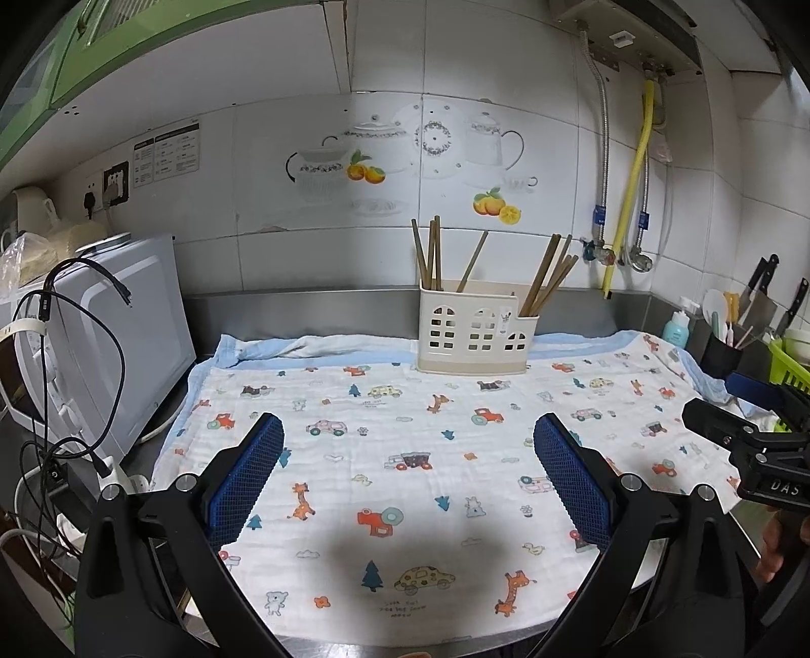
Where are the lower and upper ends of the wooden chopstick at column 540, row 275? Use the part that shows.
column 521, row 317 and column 557, row 233
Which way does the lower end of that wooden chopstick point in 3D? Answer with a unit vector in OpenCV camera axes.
[-0.18, 0.78, 0.60]
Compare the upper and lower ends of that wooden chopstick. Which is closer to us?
upper
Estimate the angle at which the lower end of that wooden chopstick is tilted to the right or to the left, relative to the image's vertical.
left by 23 degrees
